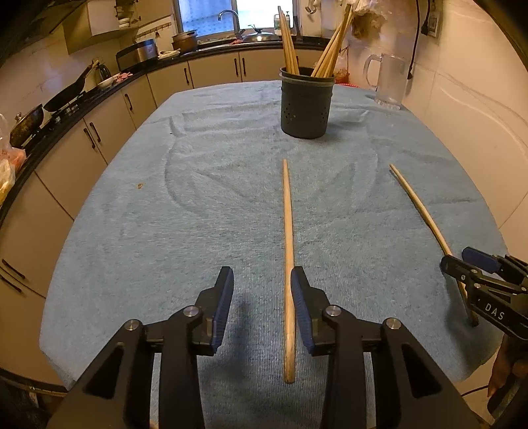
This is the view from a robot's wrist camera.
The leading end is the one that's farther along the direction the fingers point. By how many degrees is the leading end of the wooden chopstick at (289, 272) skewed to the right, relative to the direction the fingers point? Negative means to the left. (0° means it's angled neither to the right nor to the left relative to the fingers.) 4
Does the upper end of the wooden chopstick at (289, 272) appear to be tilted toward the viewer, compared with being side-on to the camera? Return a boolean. False
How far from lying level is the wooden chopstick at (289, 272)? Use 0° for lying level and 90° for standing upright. 2 degrees
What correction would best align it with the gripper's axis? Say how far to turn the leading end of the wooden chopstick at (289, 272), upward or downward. Turn it 36 degrees downward
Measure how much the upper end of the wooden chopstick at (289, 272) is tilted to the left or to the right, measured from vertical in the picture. 1 degree to the left
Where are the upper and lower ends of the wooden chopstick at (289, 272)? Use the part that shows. (285, 159) and (287, 383)
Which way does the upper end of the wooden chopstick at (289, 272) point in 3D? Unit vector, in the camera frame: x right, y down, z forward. [0.05, -0.76, 0.64]
